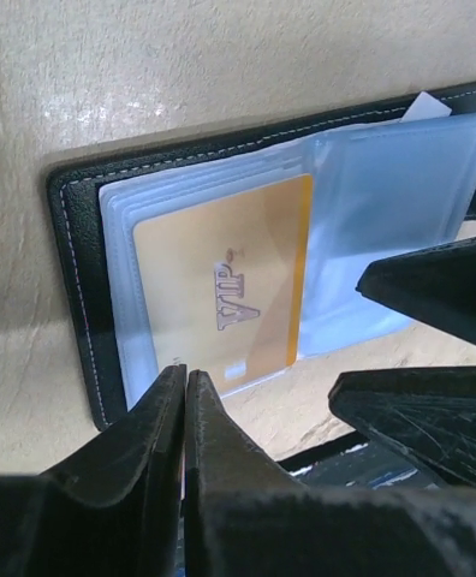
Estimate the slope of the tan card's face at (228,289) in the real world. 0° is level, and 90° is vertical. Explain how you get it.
Normal (right, down, forward): (0.49, 0.56, -0.66)
Up: (0.50, 0.58, -0.64)
Result: 2°
